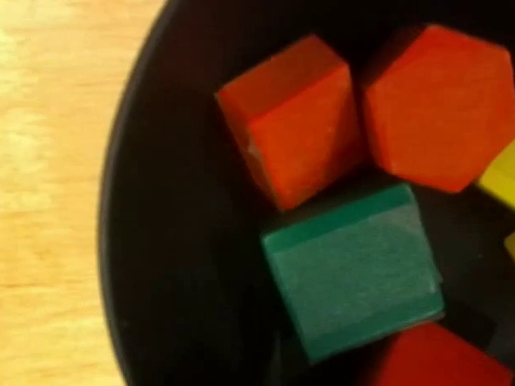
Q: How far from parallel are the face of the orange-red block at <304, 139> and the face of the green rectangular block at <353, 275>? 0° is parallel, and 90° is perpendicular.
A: 28°.
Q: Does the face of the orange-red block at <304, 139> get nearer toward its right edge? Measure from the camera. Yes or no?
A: No.
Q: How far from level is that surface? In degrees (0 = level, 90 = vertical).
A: 33°.
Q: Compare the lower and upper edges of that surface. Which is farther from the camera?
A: Lower.
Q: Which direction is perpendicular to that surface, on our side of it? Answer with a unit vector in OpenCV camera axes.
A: x=0.37, y=0.46, z=-0.81
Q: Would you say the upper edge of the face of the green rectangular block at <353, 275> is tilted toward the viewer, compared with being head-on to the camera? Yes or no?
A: Yes.
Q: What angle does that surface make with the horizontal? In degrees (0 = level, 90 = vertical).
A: 5°.
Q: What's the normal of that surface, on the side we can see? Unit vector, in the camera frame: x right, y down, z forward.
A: x=0.01, y=0.18, z=-0.98
